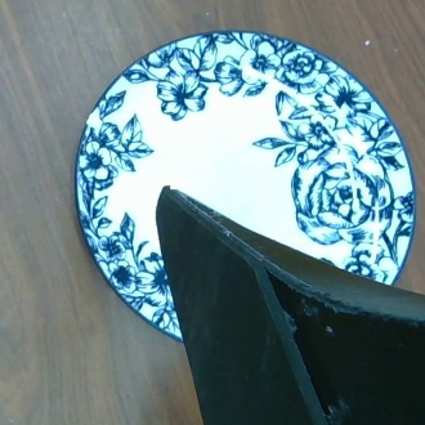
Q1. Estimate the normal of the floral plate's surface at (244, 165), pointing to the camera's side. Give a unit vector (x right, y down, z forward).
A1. x=0.21, y=-0.07, z=-0.97

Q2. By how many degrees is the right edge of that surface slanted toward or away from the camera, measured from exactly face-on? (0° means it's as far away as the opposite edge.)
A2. 15° away from the camera.

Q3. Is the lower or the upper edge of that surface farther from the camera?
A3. The upper edge.

